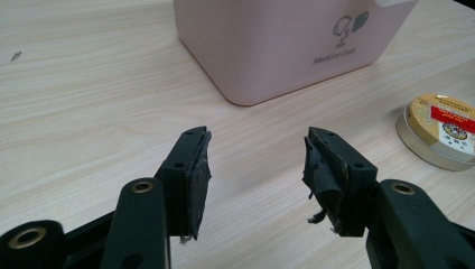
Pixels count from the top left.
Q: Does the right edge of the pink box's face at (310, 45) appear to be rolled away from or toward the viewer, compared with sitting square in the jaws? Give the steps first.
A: Normal (right, down, forward): x=0.50, y=0.72, z=-0.48
Line between the fingertips: x=1.00, y=0.01, z=0.00
Result: Away from the viewer
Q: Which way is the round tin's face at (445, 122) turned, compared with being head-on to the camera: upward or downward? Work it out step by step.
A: Normal (right, down, forward): x=0.10, y=-0.62, z=-0.78
Result: Upward
